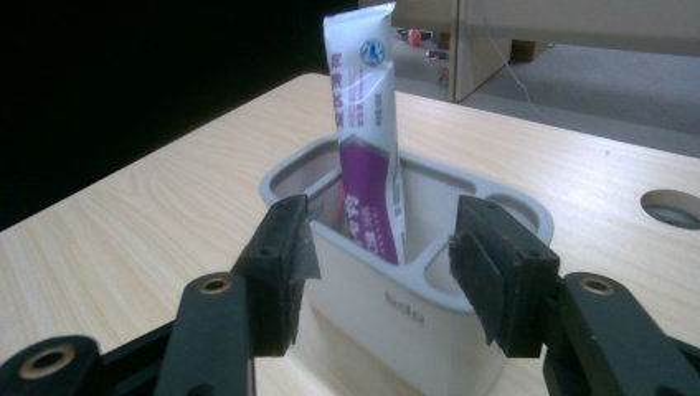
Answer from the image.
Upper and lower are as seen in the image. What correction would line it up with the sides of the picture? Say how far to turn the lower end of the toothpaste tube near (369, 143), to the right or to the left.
Turn it to the left by 6 degrees
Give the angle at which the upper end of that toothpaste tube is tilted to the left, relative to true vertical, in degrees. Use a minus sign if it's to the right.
-1
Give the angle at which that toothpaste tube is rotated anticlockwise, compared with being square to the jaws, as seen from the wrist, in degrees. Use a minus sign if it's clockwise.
7
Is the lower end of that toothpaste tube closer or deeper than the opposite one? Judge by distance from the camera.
Deeper
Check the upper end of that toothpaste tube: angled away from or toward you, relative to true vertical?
Away from me
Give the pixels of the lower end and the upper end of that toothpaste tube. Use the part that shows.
(381, 266) and (355, 8)
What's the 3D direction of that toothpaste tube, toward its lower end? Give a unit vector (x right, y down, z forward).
(0.12, 0.93, 0.34)
